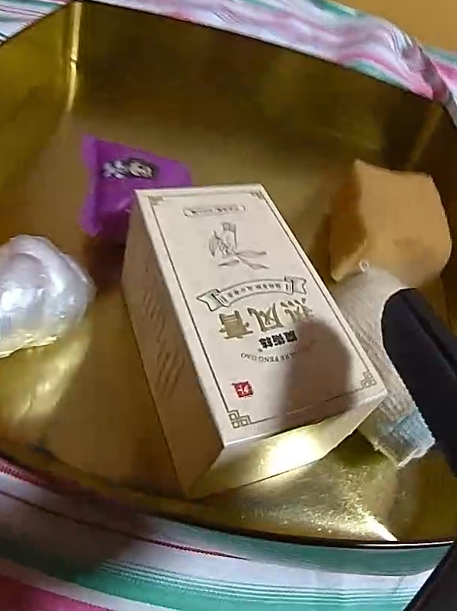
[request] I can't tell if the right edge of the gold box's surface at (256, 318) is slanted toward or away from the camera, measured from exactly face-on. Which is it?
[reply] away
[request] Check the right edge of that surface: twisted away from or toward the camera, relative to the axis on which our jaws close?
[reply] away
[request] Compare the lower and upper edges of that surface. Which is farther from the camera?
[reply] upper
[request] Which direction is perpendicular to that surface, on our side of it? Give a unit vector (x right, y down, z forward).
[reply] [0.23, -0.60, -0.77]
